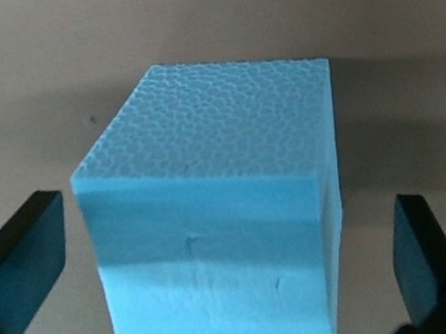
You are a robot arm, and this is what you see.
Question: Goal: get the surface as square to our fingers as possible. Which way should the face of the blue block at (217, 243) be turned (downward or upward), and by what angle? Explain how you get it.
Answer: Normal (right, down, forward): x=-0.18, y=0.58, z=-0.80
Fingers: x=0.07, y=-0.38, z=0.92
Result: Turn it upward by 13 degrees.

